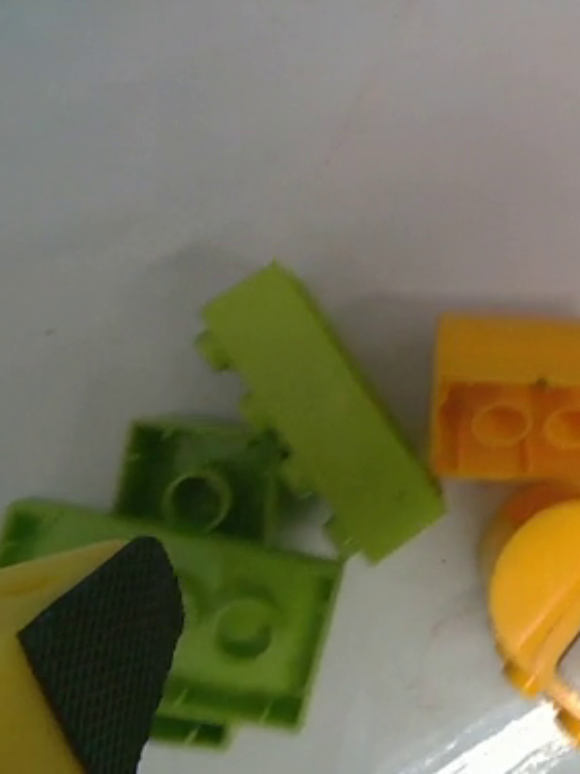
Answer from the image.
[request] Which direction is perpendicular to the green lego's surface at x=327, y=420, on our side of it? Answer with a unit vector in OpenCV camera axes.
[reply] [-0.17, 0.01, -0.99]
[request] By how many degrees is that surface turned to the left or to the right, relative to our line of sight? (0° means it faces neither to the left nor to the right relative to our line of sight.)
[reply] to the left by 7°
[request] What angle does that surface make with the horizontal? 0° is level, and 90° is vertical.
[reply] 1°
